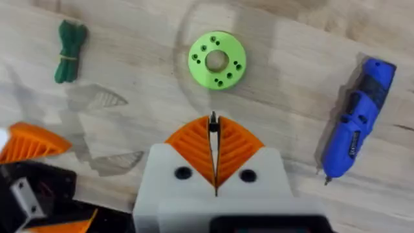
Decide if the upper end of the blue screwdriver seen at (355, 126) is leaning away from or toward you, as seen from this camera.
Toward me.
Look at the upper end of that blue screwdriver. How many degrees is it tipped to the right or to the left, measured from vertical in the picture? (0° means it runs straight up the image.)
To the right by 26 degrees.
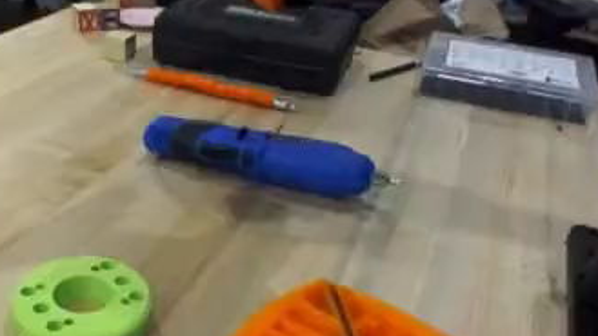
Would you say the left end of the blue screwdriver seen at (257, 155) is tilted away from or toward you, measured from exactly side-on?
Away from me.
